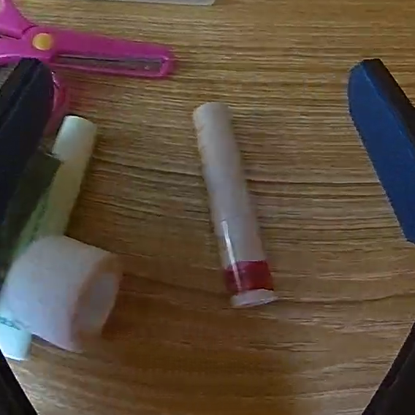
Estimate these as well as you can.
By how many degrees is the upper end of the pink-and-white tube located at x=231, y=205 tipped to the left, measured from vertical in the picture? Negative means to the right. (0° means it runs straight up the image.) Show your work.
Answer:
Ends: upper x=207, y=102; lower x=256, y=306
Result: 14
